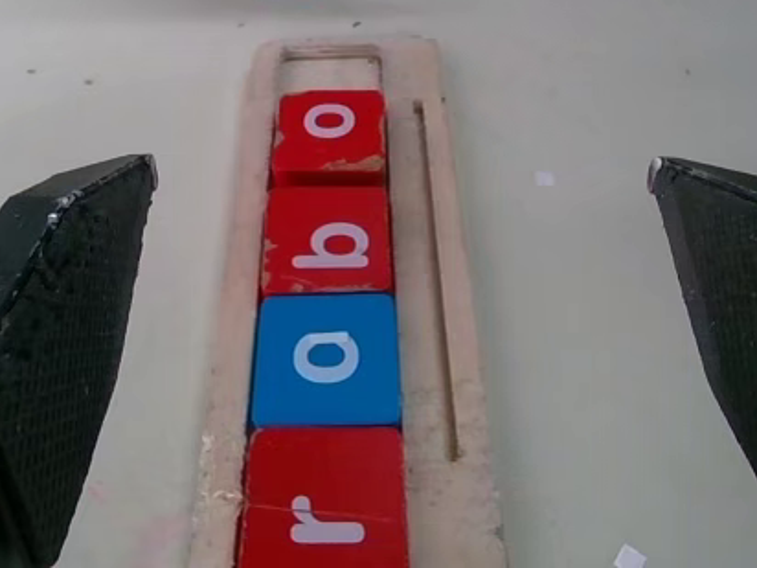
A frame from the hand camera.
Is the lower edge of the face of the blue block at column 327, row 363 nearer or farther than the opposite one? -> nearer
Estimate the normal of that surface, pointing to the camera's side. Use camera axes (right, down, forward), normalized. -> [0.01, -0.53, -0.85]
